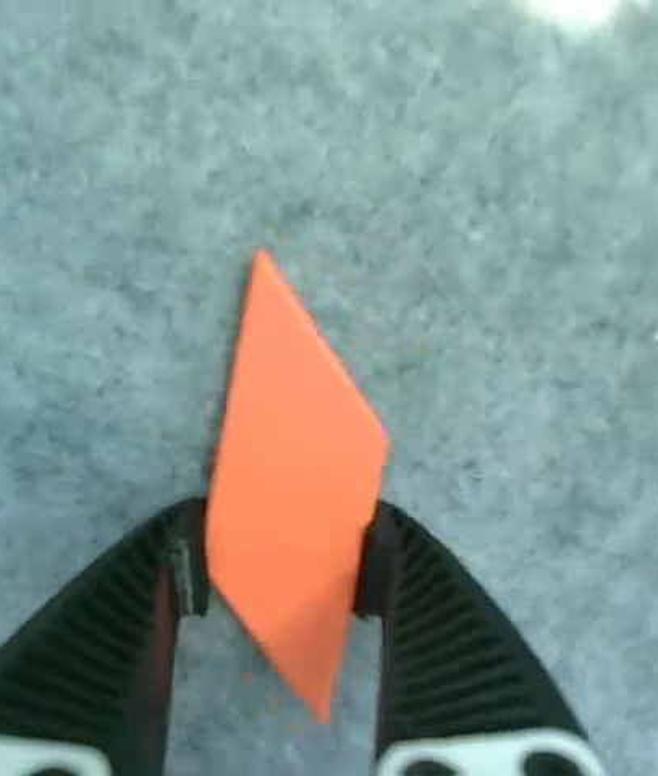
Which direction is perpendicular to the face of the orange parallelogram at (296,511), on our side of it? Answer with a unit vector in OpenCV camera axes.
x=0.09, y=0.17, z=-0.98
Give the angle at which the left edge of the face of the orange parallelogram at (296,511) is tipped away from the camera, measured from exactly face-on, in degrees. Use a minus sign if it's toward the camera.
-3
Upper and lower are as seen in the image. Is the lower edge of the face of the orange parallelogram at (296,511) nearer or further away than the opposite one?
further away
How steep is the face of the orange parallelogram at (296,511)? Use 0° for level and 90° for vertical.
1°
